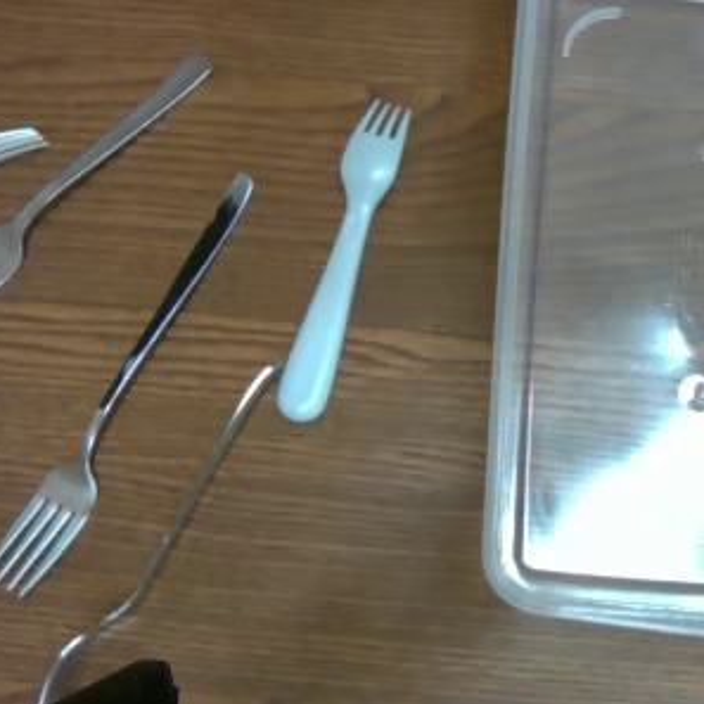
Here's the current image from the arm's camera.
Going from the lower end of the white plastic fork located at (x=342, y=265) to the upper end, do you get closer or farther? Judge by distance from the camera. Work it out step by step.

Ends: upper (x=390, y=102); lower (x=297, y=421)
Axis, lower to upper (right, down, forward): (0.26, -0.94, 0.23)
Result: farther

